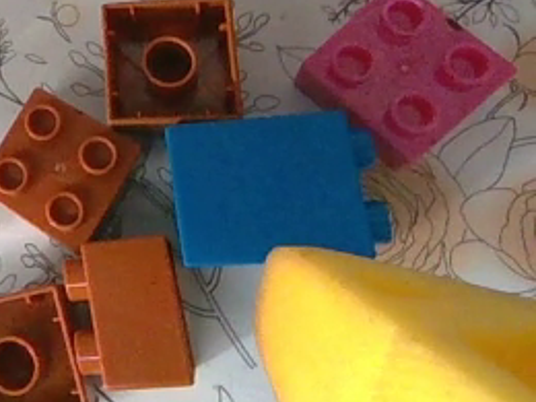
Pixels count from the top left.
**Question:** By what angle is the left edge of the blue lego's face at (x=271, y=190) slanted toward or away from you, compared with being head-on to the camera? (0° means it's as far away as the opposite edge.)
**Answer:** Toward by 5 deg.

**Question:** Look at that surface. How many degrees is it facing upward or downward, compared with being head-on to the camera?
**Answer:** Up by 6 deg.

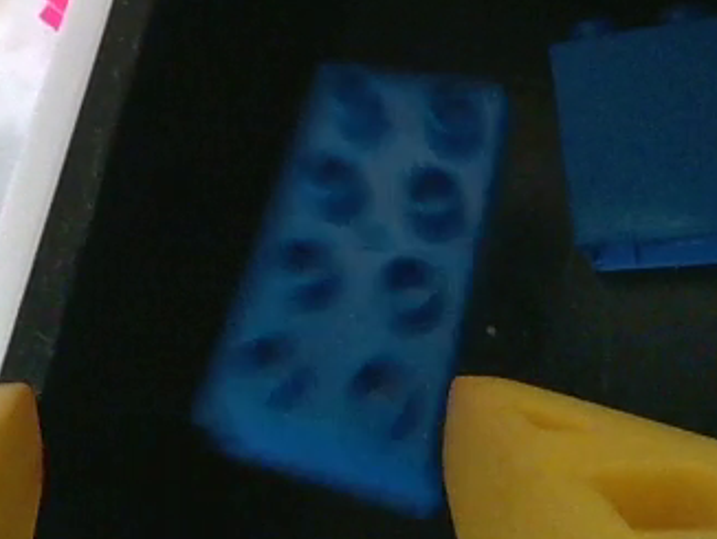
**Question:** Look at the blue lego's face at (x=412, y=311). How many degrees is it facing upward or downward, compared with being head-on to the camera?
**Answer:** Up by 6 deg.

